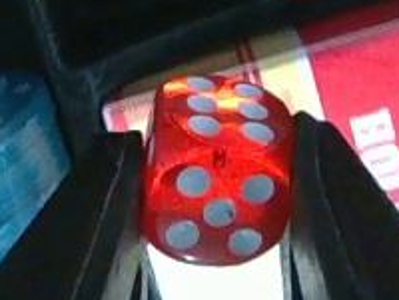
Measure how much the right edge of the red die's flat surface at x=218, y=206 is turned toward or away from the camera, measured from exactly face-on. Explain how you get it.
Normal (right, down, forward): [0.08, 0.41, -0.91]
Result: away by 6°
